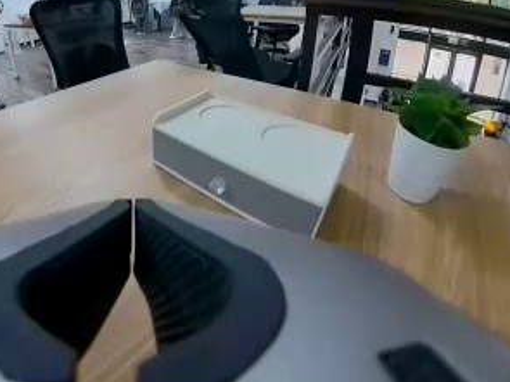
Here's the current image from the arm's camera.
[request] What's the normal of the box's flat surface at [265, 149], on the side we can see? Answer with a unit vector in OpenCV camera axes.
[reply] [0.14, -0.71, -0.69]
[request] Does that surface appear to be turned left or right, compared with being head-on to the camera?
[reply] right
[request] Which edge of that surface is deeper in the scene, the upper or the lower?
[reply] the upper edge
